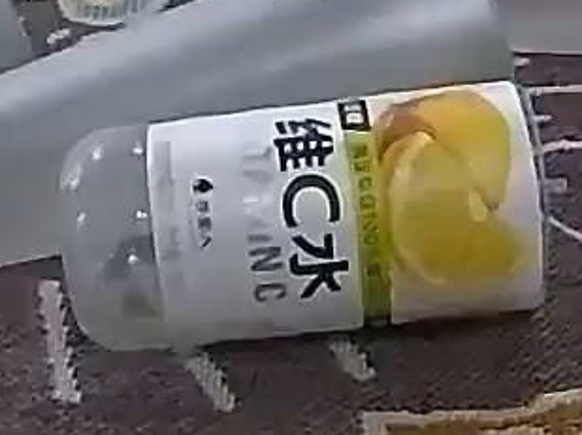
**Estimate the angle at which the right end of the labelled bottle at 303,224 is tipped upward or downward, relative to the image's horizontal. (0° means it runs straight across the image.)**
7 degrees upward.

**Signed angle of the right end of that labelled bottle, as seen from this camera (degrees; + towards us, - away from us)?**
2

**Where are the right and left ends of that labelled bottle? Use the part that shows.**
542,193 and 62,254

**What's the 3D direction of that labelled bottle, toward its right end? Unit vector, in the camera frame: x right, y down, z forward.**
[0.99, -0.13, -0.03]

